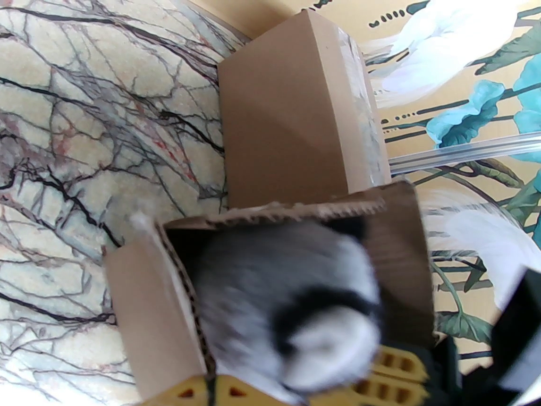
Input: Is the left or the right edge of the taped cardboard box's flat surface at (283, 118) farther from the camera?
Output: left
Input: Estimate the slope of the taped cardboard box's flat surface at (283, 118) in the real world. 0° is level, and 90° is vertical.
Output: 90°
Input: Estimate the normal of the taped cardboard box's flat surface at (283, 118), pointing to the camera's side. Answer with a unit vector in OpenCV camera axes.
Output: (-0.68, -0.04, -0.74)
